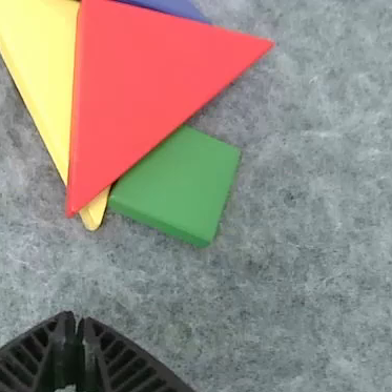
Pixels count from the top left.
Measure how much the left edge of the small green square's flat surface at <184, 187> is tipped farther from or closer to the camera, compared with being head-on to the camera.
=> 22 degrees closer to the camera.
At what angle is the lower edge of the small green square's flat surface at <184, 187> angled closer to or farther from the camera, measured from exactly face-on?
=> 17 degrees closer to the camera.
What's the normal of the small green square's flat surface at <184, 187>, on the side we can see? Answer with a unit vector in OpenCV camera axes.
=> [0.38, -0.25, -0.89]
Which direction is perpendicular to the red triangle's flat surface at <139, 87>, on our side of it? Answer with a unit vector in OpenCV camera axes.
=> [0.41, -0.24, -0.88]
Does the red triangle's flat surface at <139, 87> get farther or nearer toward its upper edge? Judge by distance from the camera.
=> Farther.
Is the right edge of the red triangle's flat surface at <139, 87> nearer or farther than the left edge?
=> Farther.
